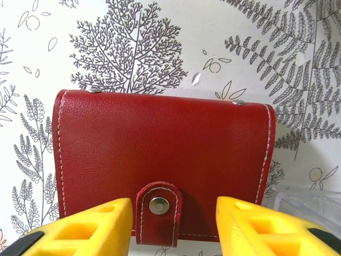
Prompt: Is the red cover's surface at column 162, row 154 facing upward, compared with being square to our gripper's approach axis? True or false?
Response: true

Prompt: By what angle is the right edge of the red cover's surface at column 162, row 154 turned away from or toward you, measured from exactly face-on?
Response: toward me by 3 deg

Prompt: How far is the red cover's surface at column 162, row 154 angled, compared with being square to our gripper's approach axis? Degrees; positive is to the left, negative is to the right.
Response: 0

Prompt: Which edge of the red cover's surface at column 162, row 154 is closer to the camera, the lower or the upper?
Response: the upper edge

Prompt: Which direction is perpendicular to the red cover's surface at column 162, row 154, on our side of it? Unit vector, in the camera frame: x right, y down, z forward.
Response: x=-0.01, y=0.13, z=-0.99

